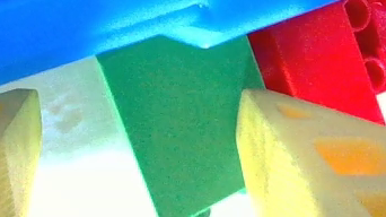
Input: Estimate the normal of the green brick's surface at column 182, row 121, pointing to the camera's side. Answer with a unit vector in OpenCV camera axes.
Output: [0.32, 0.32, -0.89]
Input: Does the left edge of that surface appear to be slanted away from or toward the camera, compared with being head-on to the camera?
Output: Toward.
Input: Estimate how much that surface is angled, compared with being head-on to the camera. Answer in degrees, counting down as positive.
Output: 21
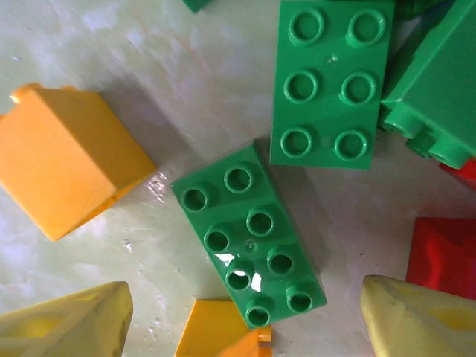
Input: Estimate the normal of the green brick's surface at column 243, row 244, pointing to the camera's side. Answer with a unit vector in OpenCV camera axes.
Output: [-0.12, 0.24, -0.96]
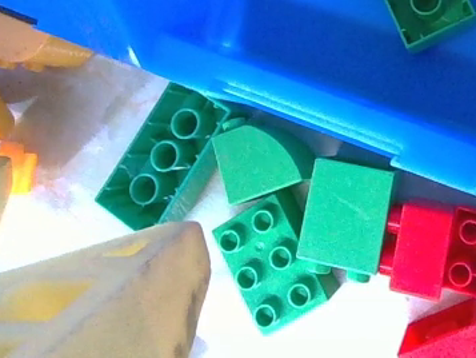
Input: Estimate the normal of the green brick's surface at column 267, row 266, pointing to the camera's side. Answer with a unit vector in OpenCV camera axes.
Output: [-0.42, 0.08, -0.90]
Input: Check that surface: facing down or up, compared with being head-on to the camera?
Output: Down.
